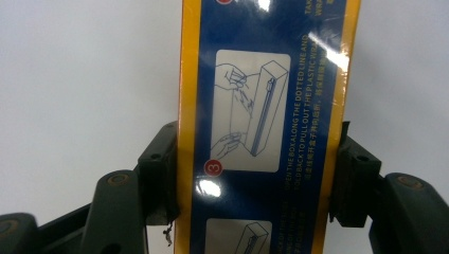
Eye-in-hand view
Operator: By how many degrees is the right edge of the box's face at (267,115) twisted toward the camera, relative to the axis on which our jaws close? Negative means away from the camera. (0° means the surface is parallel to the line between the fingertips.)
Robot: 3
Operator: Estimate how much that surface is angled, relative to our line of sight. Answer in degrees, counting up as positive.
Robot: -8
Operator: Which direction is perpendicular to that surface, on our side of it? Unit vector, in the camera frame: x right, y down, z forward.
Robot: [-0.04, 0.18, -0.98]
